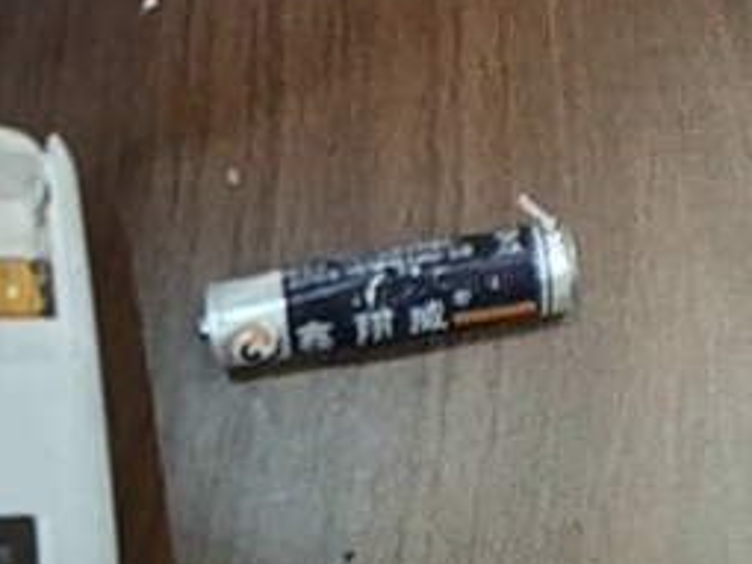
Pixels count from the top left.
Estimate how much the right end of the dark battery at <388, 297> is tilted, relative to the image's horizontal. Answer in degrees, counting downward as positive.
-10
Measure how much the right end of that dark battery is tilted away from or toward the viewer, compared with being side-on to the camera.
toward the viewer by 1°
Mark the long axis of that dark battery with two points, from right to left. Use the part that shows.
<575, 261> and <201, 327>
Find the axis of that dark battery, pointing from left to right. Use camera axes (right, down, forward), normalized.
(0.99, -0.16, -0.02)
